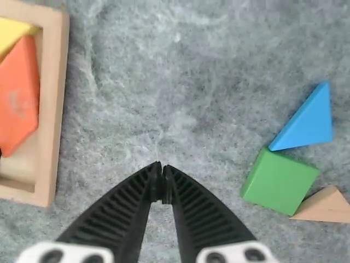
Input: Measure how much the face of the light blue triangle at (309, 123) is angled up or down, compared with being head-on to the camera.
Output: down by 17°
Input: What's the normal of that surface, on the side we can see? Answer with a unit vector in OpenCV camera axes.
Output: x=-0.11, y=0.31, z=-0.95
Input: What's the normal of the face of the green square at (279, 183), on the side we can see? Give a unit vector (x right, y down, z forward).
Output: x=-0.07, y=0.32, z=-0.95
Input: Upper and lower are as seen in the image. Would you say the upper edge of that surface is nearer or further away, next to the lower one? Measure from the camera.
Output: nearer
